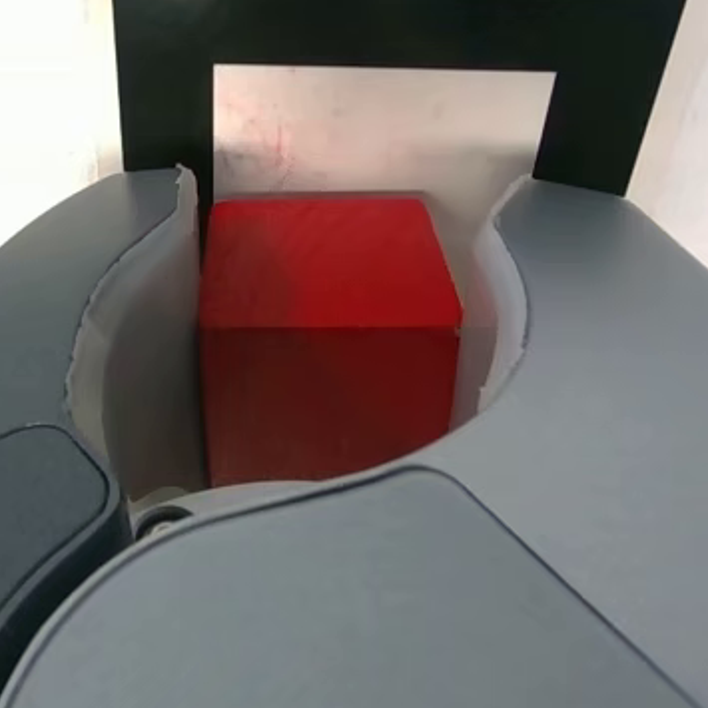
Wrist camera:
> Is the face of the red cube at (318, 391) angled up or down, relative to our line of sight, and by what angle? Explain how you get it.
Normal (right, down, forward): (0.06, 0.58, -0.82)
Result: 38 degrees down.
